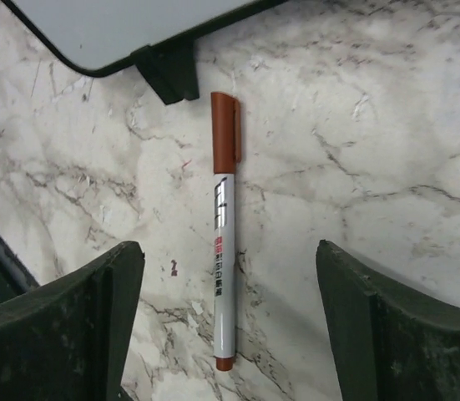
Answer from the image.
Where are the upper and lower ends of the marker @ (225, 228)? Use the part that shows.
(226, 92) and (223, 371)
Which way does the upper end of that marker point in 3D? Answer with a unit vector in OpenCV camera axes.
[0.01, -1.00, 0.00]
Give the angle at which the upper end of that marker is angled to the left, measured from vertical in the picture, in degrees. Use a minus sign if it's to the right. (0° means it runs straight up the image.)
-1
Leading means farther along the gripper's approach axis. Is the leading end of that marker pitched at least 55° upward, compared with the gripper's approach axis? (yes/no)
No.
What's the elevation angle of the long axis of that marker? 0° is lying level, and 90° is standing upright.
0°.
